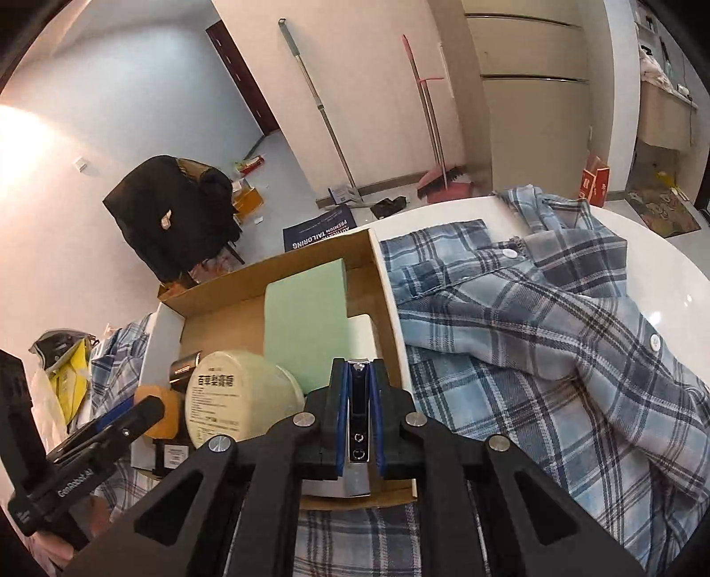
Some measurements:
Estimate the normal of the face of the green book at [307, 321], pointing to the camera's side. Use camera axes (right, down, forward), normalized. (-0.35, -0.49, -0.80)
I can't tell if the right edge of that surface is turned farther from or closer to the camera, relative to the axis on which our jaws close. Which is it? closer to the camera
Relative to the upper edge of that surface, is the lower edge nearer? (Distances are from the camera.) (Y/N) Y
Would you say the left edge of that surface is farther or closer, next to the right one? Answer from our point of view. farther
